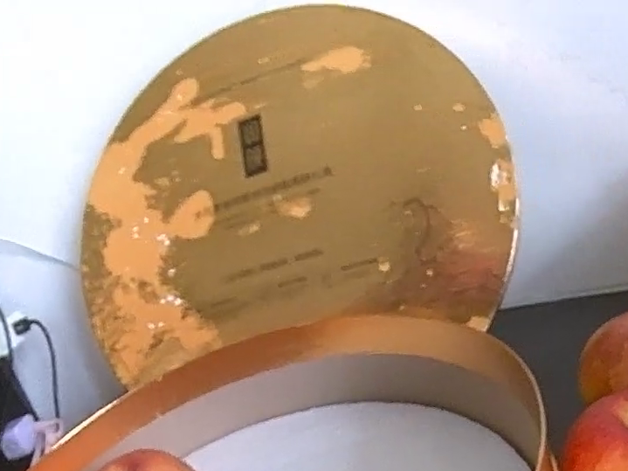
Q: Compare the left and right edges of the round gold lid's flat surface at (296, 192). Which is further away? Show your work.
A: Normal (right, down, forward): [-0.35, -0.08, -0.93]
Result: the left edge
